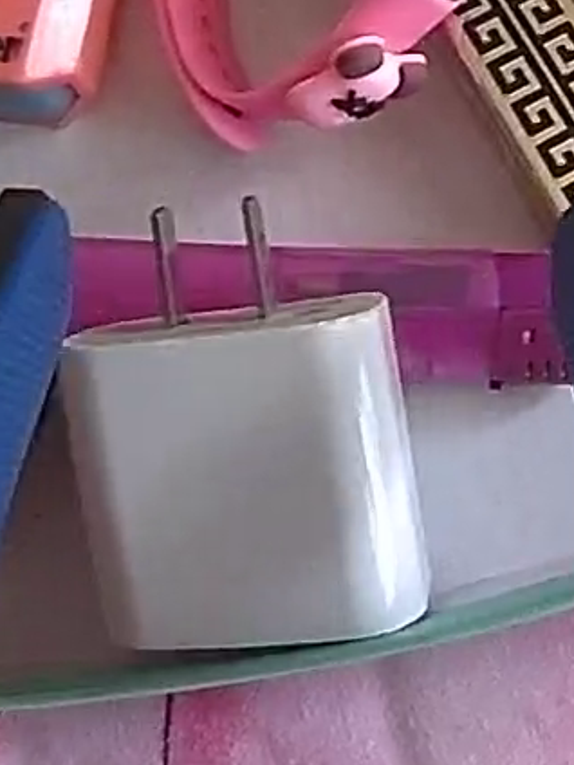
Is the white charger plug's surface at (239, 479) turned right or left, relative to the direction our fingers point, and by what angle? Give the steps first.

Normal (right, down, forward): [-0.13, 0.18, -0.97]
Fingers: [0.01, -0.62, 0.78]
Result: 8 degrees left.

